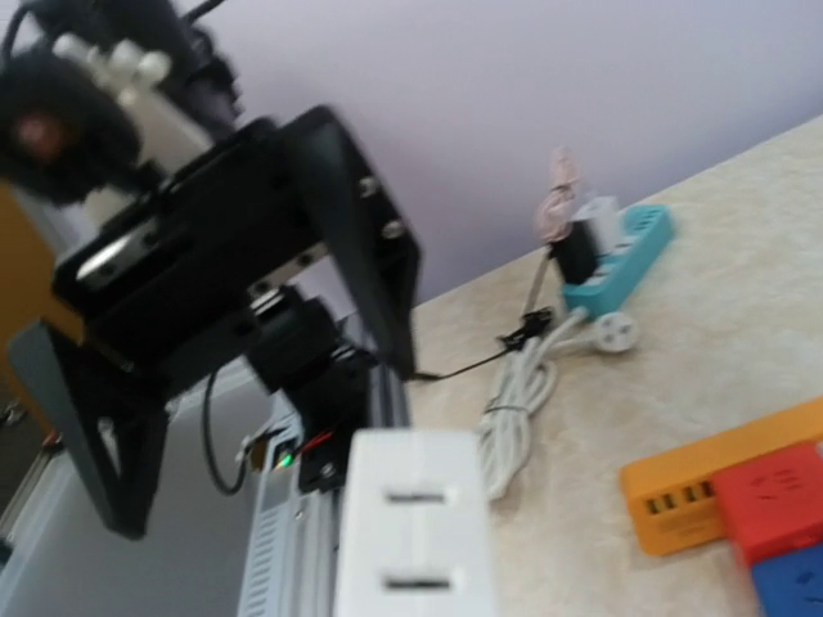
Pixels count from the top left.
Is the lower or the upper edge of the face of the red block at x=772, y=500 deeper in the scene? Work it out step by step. Normal (right, down, forward): [-0.37, -0.87, -0.34]
Result: Upper.
